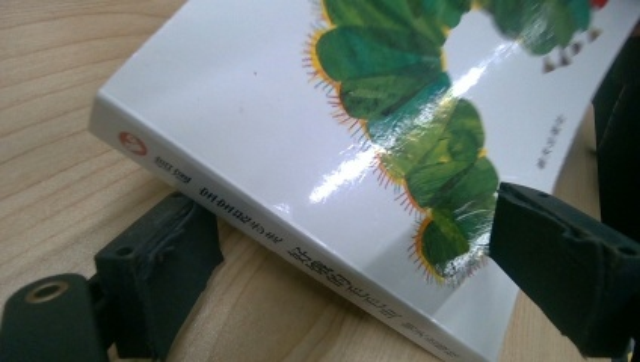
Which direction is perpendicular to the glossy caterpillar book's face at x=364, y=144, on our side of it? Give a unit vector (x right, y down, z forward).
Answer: (0.40, -0.17, -0.90)
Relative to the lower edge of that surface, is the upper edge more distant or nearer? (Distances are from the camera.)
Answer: More distant.
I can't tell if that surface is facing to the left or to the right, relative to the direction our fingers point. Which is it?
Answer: Right.
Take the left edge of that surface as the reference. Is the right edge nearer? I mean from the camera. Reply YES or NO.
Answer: NO
